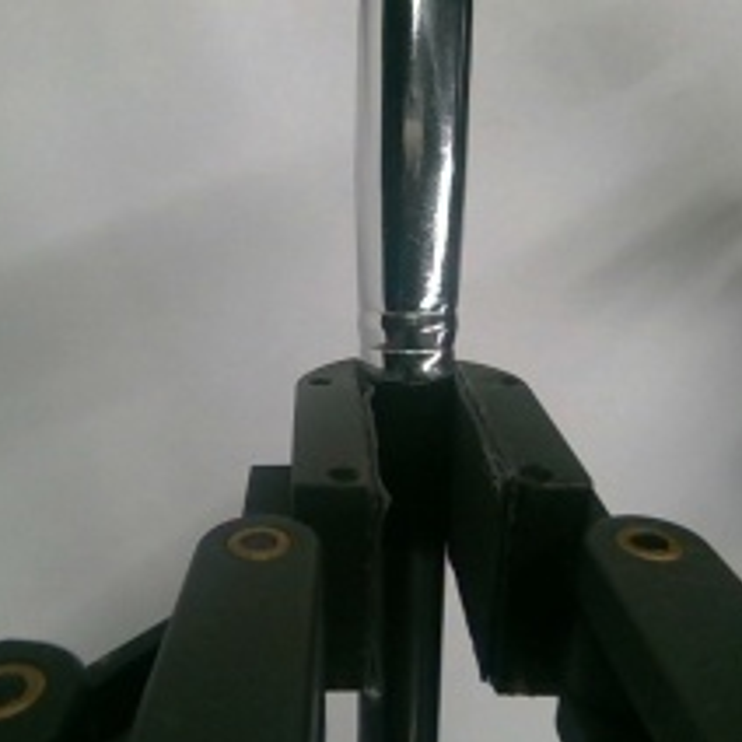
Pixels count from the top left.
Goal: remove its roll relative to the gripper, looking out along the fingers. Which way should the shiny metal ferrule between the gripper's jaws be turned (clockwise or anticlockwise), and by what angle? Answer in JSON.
{"turn": "anticlockwise", "degrees": 1}

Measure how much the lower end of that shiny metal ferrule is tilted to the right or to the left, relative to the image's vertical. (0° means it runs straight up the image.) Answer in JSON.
{"direction": "left", "degrees": 2}

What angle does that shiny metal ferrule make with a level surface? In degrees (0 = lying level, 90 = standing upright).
20 deg.

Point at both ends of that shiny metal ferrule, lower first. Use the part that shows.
(405, 379) and (420, 0)

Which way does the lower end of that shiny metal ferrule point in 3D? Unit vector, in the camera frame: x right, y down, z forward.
[-0.03, 1.00, 0.09]

